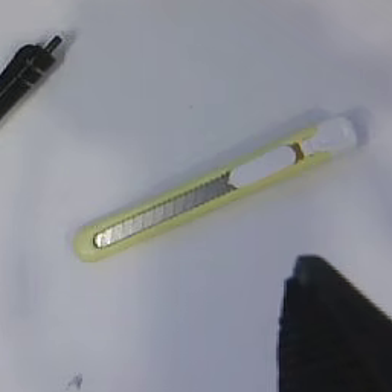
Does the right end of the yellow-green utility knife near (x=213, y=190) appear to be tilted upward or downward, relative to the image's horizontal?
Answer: up
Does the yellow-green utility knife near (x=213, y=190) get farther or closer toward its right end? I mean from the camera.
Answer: closer
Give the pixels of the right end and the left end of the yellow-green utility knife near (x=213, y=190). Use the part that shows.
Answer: (x=354, y=129) and (x=75, y=250)
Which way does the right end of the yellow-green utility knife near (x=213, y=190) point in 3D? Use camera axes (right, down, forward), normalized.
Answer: [0.89, -0.39, -0.24]
